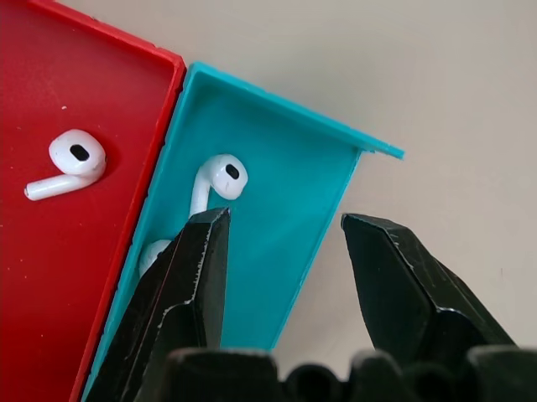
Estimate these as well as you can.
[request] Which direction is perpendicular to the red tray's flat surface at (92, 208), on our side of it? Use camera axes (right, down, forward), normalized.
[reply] [0.14, 0.26, -0.96]
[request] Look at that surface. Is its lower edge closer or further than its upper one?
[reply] further
